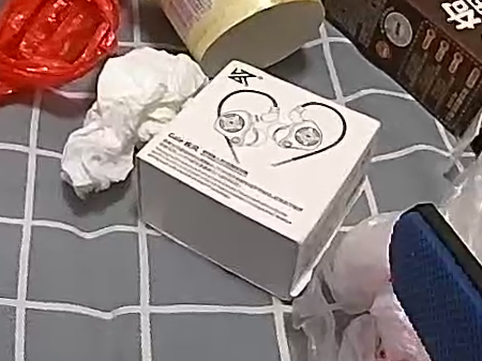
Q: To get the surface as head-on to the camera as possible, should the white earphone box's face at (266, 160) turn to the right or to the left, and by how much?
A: Turn it to the left by 8°.
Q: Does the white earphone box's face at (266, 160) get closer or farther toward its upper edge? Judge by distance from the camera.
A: Farther.
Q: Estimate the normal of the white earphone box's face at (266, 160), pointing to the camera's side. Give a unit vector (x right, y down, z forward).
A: x=0.08, y=-0.64, z=-0.76
